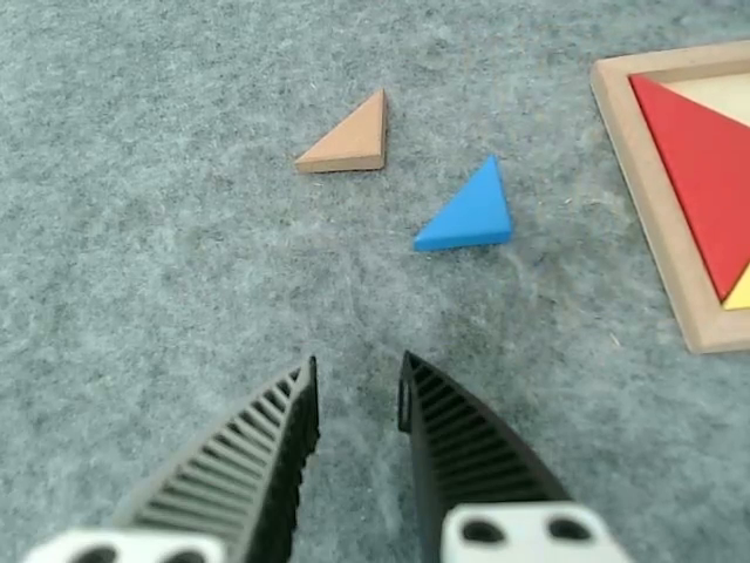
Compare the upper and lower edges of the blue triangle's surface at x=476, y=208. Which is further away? Upper
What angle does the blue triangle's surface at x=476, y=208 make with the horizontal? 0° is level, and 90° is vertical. 1°
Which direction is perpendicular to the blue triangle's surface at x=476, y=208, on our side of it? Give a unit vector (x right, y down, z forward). (-0.10, -0.45, -0.89)
